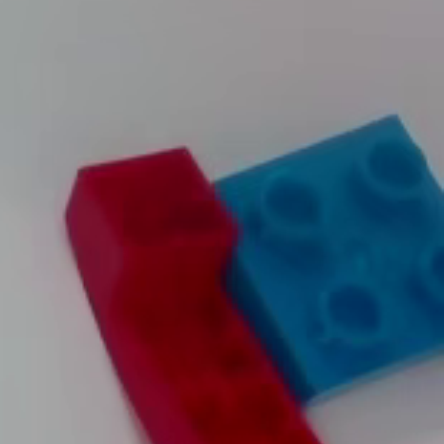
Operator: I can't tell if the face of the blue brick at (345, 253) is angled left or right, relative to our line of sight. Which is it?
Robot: Right.
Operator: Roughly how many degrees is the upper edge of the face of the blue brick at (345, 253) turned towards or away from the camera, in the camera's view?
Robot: Away by 24 degrees.
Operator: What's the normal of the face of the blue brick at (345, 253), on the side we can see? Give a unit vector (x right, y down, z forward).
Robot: [0.42, -0.38, -0.82]
